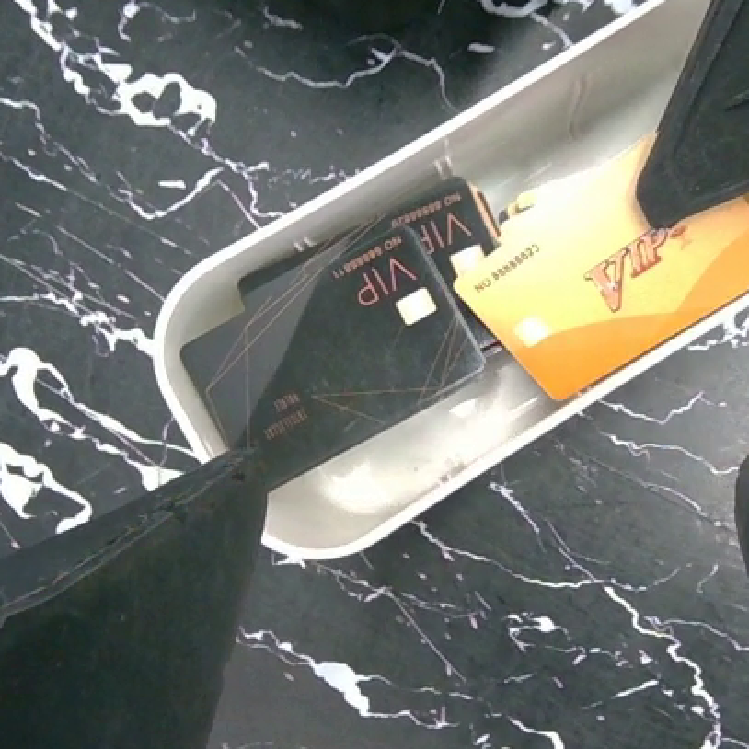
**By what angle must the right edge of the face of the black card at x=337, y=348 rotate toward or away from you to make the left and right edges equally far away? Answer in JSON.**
{"turn": "away", "degrees": 13}

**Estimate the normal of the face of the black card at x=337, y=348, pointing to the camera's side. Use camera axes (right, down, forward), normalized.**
[-0.18, -0.06, -0.98]

